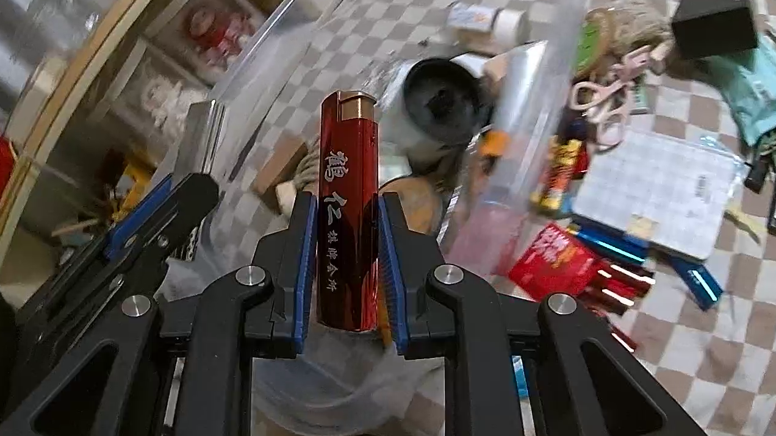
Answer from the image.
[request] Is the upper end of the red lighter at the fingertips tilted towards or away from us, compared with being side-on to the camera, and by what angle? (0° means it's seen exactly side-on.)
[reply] away by 1°
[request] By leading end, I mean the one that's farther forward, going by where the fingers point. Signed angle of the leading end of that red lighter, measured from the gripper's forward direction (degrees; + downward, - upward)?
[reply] -58
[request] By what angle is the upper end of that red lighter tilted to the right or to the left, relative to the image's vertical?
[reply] right by 2°
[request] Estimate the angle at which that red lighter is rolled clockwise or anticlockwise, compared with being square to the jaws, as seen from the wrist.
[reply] clockwise by 2°
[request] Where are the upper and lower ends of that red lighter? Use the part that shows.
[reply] (352,91) and (344,332)
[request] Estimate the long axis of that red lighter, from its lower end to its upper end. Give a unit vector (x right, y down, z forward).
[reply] [0.02, -1.00, 0.01]
